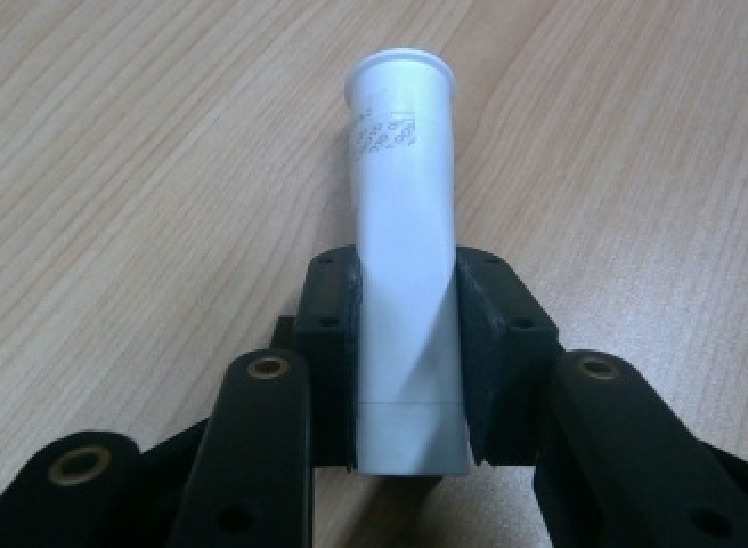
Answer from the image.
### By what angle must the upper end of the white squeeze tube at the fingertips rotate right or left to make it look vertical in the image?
turn it 2 deg right

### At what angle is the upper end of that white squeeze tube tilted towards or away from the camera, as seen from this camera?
12 deg away

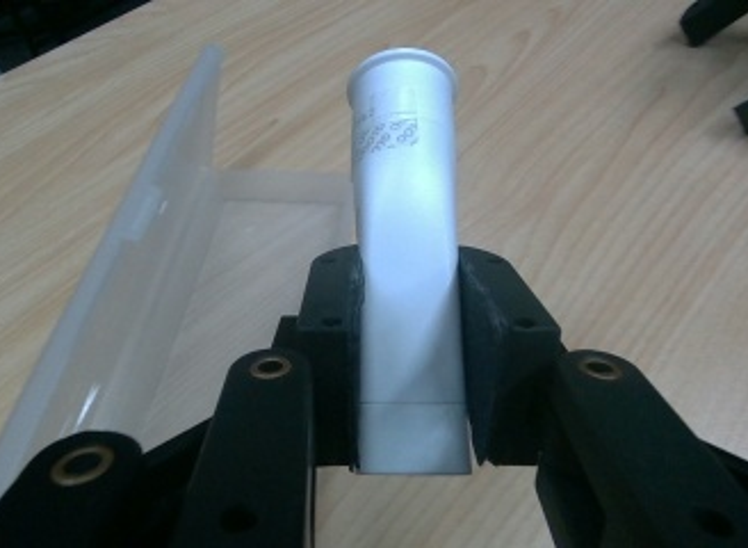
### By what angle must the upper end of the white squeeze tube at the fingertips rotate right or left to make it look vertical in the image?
0 deg

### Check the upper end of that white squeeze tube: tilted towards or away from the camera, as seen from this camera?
away

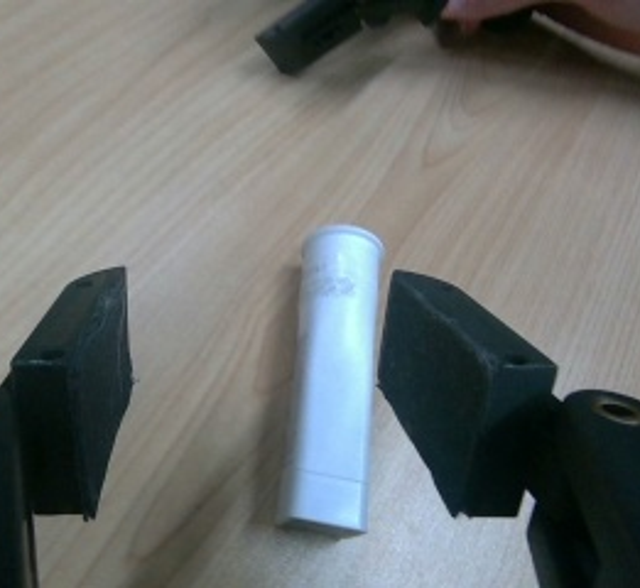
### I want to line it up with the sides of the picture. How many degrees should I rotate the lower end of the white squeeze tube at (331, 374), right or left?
turn it 3 deg right

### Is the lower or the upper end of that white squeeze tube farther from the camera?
upper

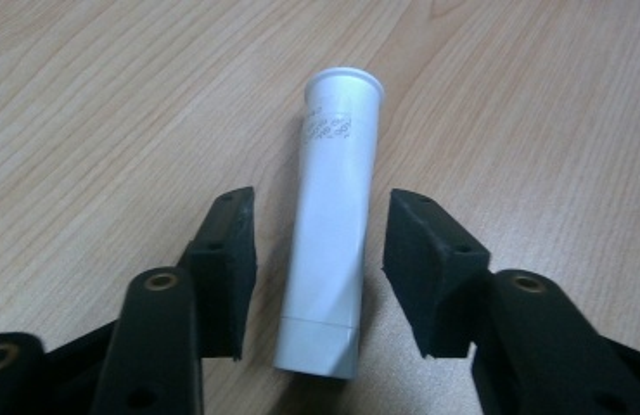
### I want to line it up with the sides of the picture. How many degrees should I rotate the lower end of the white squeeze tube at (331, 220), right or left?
turn it 6 deg right

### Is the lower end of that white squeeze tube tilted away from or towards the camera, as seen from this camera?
towards

